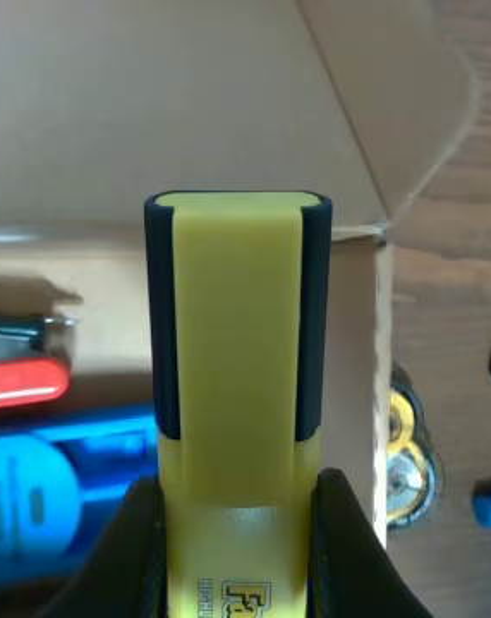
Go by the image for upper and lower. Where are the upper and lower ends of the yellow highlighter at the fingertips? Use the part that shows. (230,192) and (246,617)
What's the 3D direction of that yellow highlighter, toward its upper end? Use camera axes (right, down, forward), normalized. (-0.03, -0.98, -0.21)
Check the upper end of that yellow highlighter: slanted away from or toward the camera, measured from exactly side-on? toward
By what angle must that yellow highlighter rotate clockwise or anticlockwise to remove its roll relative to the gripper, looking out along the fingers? turn it clockwise by 3°
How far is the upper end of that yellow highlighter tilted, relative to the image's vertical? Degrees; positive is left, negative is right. 2
